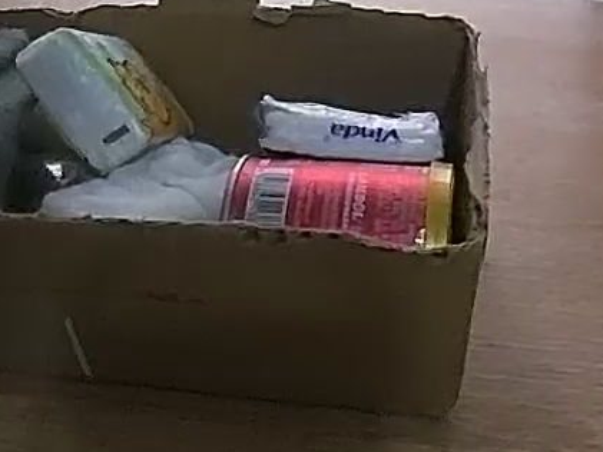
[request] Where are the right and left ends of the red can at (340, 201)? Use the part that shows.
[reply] (458, 215) and (220, 190)
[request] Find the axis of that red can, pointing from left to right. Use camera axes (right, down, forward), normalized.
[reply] x=0.97, y=0.10, z=-0.20
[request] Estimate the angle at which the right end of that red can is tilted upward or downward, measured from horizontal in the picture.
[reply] downward by 6°
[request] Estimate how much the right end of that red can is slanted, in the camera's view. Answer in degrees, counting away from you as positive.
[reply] -9
